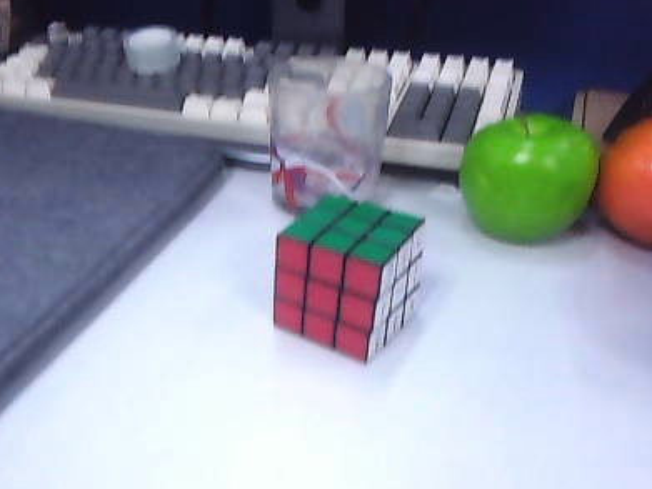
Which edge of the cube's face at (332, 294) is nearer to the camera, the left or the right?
the right edge
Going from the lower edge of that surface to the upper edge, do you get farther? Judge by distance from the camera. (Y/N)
N
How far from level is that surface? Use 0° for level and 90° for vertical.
88°
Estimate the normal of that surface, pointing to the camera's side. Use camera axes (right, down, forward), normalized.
(-0.49, 0.38, -0.79)
